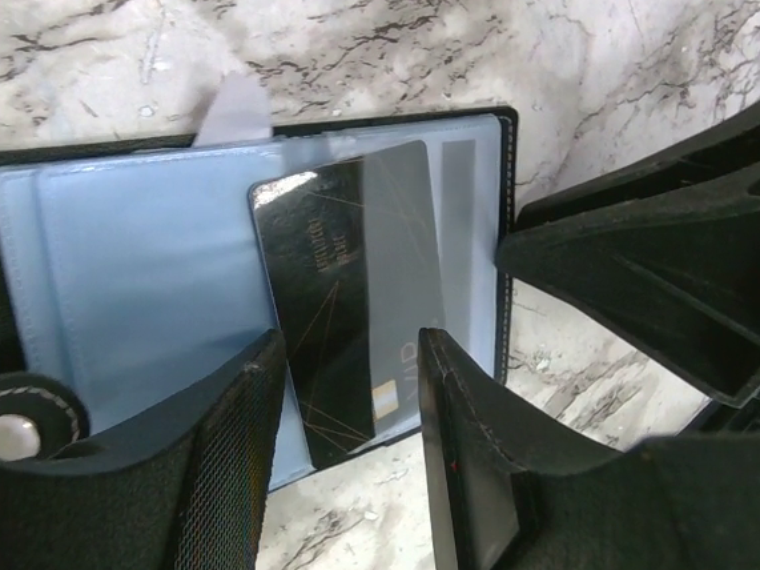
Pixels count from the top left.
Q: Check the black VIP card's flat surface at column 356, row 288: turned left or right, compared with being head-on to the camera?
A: right
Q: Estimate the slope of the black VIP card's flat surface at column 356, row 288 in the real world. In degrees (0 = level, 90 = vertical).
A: 2 degrees
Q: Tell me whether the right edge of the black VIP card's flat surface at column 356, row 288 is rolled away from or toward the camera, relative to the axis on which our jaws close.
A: away
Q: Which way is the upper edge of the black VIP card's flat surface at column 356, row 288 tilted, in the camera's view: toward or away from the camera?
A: toward
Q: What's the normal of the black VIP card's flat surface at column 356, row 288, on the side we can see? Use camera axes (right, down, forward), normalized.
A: [0.56, 0.22, -0.80]
